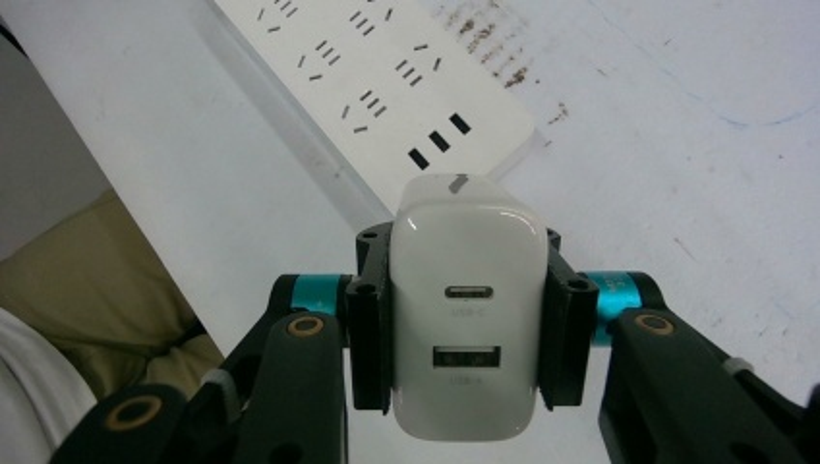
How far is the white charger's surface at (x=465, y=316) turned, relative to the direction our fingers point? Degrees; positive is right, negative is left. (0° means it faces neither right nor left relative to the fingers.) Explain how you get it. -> Normal (right, down, forward): (-0.02, 0.21, -0.98)
Fingers: (-0.01, -0.31, 0.95)
Result: -2
